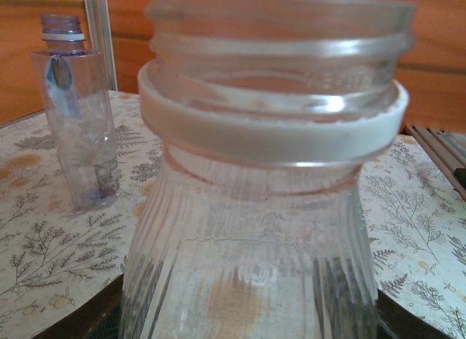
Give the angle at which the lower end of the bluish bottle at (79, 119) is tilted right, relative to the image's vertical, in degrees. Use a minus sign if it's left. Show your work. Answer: Ends: lower (98, 208); upper (56, 14)
Result: 12
